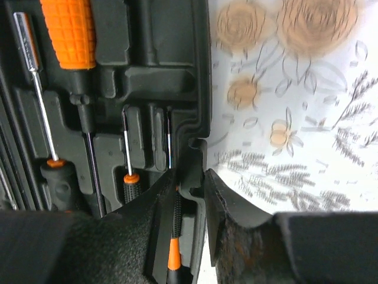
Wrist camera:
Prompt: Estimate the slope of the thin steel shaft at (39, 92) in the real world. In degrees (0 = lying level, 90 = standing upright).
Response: 4°

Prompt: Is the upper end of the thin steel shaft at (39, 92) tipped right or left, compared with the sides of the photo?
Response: left

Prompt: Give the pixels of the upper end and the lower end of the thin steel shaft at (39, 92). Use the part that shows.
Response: (19, 12) and (54, 160)

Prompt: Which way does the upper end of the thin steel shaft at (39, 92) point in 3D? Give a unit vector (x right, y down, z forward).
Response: x=-0.04, y=-0.95, z=-0.31

